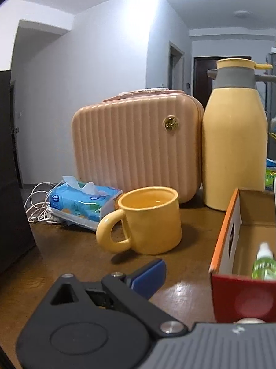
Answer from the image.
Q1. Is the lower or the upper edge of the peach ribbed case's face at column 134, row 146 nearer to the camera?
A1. the upper edge

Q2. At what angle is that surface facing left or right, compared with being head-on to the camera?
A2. left by 25 deg

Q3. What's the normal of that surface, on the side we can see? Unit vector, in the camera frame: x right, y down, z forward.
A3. [-0.39, 0.31, -0.87]

